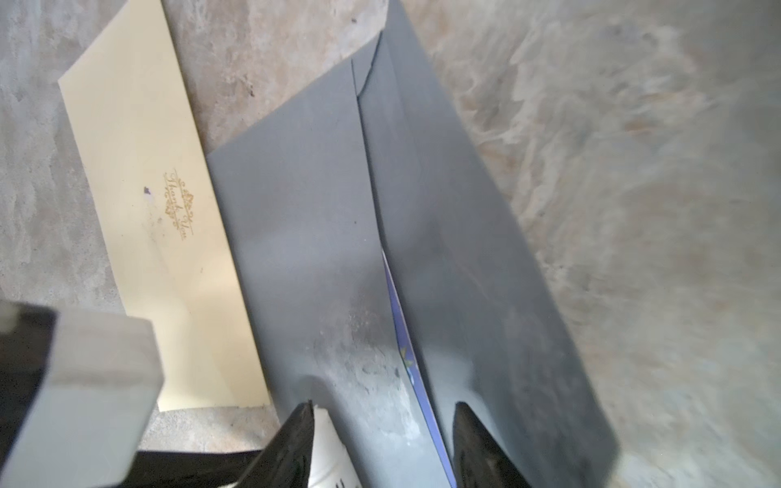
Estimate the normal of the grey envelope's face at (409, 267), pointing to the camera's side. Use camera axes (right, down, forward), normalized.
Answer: (-0.32, 0.07, -0.95)
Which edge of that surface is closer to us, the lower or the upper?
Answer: The upper edge.
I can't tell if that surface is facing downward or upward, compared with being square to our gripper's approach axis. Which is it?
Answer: Upward.
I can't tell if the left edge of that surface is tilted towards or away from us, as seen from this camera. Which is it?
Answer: Away from us.
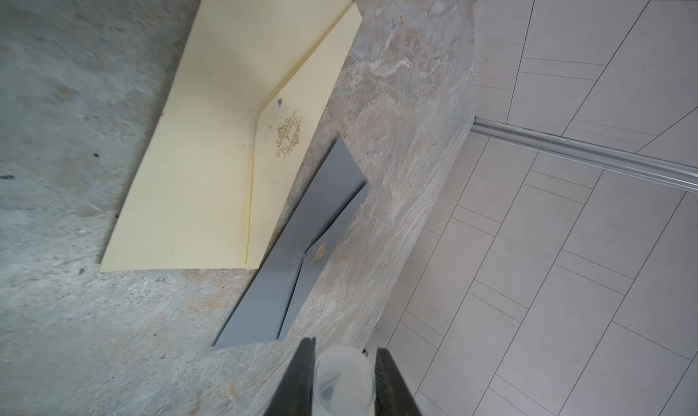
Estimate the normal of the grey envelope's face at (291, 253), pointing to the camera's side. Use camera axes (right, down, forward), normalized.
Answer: (0.78, 0.40, -0.48)
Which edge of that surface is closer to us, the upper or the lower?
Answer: The upper edge.
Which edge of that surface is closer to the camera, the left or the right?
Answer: The left edge.
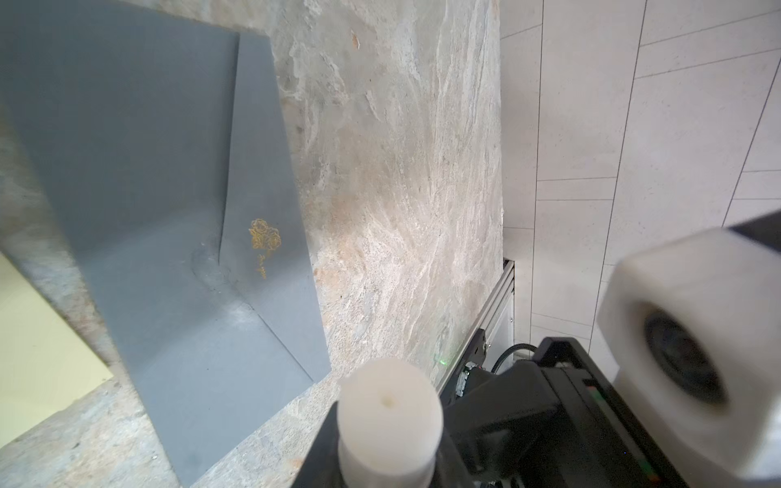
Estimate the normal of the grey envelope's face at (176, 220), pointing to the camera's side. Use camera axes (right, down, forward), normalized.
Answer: (0.78, 0.10, -0.61)
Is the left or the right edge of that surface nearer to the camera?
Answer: The left edge.
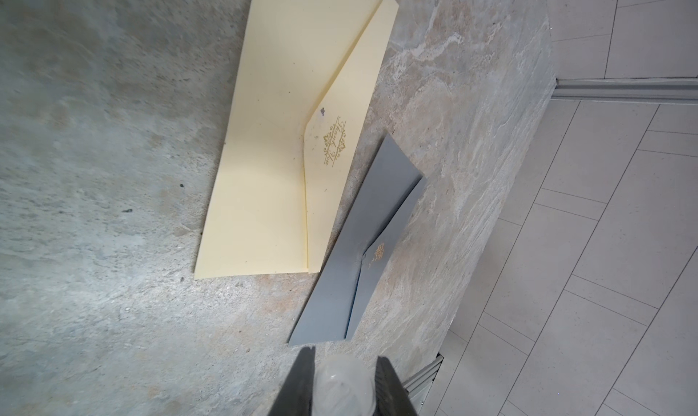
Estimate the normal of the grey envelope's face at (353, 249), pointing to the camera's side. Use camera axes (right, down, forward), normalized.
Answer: (0.67, 0.32, -0.67)
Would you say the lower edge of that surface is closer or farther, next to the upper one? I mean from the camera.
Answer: Farther.
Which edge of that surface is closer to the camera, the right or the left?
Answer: The left edge.
